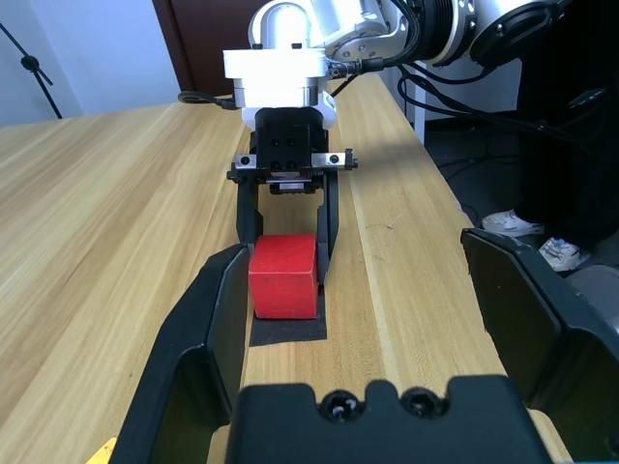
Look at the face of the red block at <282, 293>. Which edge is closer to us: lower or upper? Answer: The upper edge.
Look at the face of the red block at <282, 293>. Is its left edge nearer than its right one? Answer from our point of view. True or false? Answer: False.
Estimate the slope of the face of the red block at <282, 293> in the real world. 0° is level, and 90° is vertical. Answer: 84°.
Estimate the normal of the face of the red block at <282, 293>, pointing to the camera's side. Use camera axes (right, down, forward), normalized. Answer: [-0.08, 0.51, -0.85]
